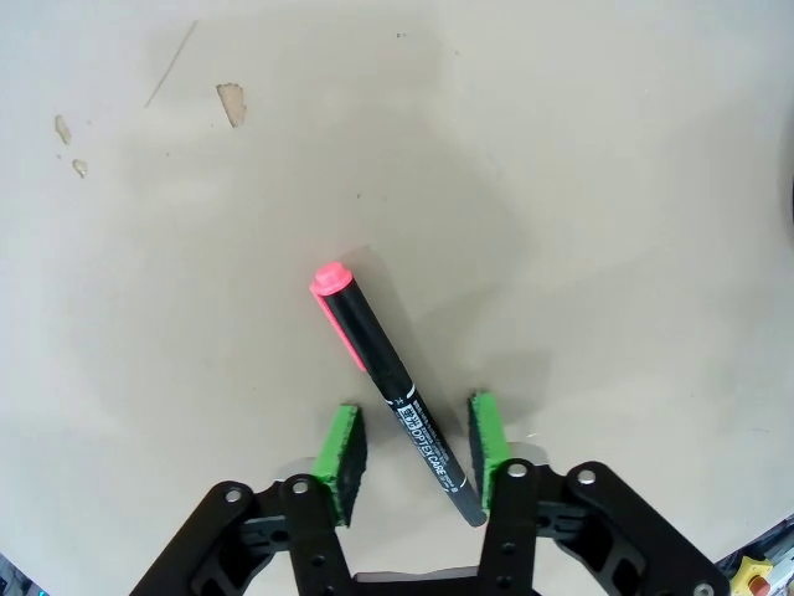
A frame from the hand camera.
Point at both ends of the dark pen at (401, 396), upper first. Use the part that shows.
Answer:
(322, 267) and (482, 524)
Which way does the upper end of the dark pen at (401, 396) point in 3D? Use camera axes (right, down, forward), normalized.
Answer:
x=-0.43, y=-0.80, z=-0.41
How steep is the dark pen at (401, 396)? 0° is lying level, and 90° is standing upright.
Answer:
1 deg
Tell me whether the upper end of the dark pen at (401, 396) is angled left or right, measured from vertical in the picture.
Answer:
left
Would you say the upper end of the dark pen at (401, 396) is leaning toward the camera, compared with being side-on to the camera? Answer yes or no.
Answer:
yes
